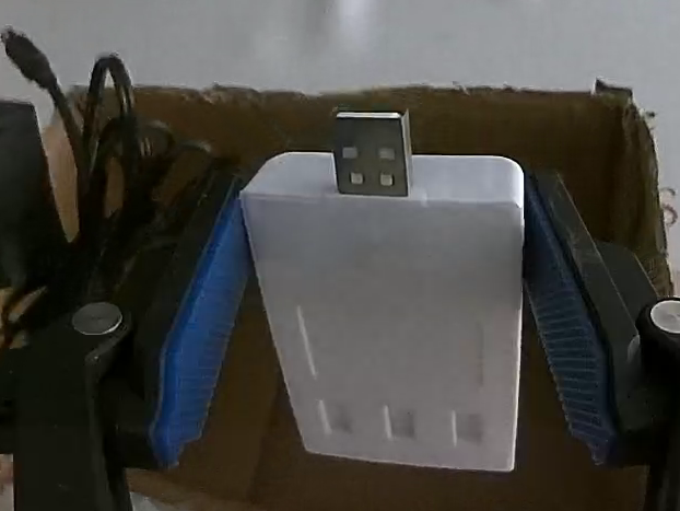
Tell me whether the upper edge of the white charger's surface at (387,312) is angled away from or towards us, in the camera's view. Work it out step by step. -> Normal (right, down, forward): (-0.24, 0.51, -0.82)
Result: towards
